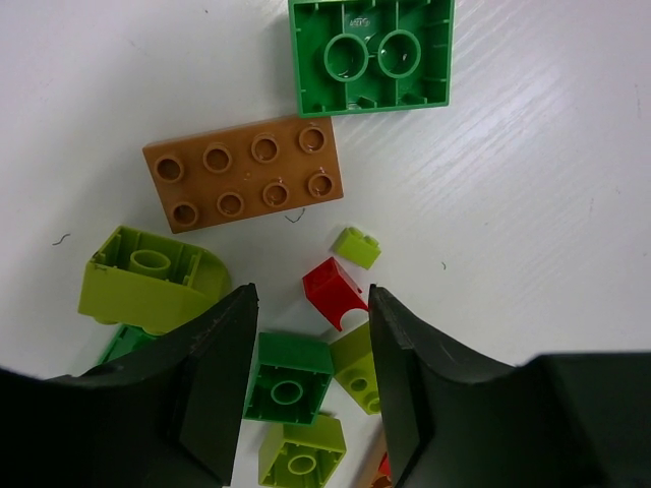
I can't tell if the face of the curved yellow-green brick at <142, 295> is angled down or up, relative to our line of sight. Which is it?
down

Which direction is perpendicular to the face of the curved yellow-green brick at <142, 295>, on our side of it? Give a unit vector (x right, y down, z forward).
[0.14, 0.39, -0.91]

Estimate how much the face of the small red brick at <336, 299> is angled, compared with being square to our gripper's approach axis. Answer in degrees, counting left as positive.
-7

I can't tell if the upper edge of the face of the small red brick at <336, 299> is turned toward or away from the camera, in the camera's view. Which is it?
toward the camera

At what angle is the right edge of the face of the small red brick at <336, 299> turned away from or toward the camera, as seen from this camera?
8° away from the camera

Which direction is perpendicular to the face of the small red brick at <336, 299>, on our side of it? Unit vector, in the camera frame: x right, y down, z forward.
[0.10, 0.33, -0.94]

